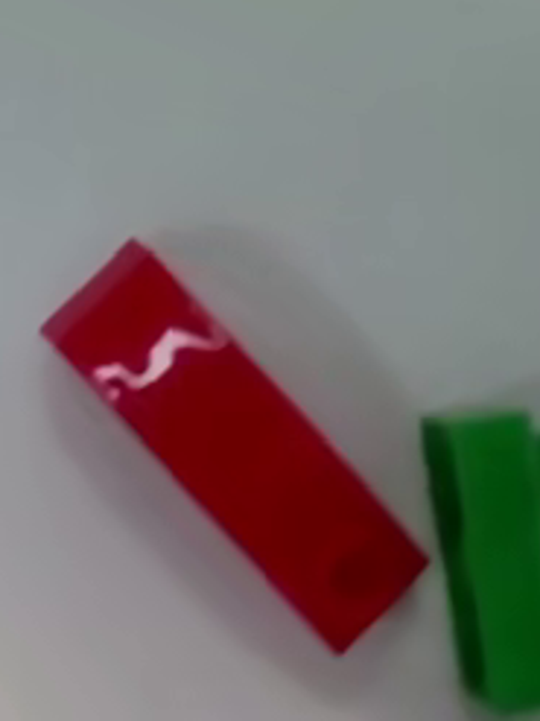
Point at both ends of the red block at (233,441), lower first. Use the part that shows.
(388,606) and (85,285)
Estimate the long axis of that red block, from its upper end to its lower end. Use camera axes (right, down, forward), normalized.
(0.68, 0.71, 0.16)
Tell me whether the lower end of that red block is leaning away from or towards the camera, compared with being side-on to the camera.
Away
